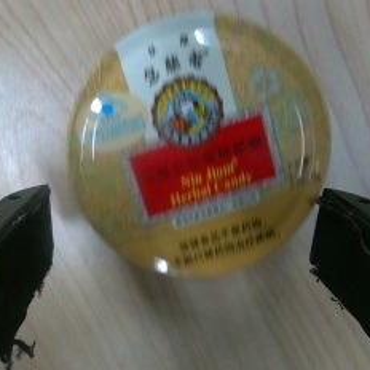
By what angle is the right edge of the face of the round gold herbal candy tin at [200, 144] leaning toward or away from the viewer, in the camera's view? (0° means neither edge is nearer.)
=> 9 degrees away
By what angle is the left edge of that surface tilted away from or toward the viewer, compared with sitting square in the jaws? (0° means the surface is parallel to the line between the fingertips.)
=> 1 degree toward
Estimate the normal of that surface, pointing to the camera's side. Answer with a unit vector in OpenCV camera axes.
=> x=0.12, y=0.21, z=-0.97
